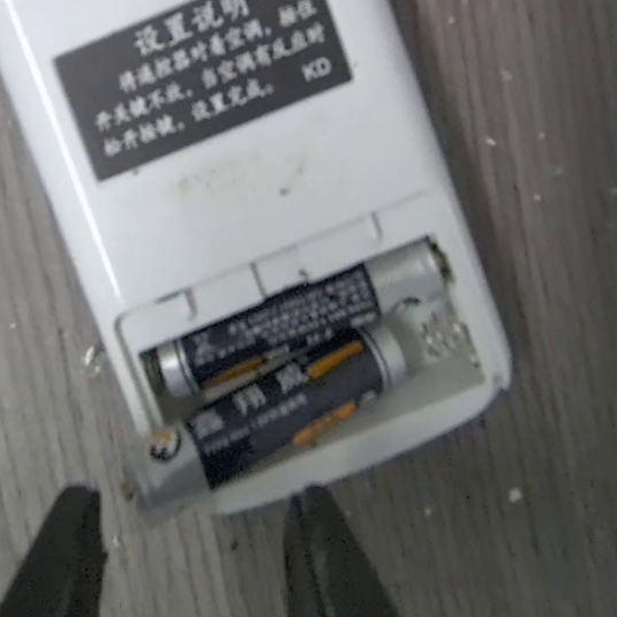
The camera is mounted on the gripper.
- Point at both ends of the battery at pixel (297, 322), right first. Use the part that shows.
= (441, 257) and (151, 388)
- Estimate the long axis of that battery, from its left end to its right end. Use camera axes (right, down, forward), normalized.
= x=0.92, y=-0.39, z=0.01
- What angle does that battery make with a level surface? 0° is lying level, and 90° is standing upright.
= 2°
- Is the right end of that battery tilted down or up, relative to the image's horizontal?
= Up
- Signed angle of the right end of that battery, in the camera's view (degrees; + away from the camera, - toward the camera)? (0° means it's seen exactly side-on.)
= 0
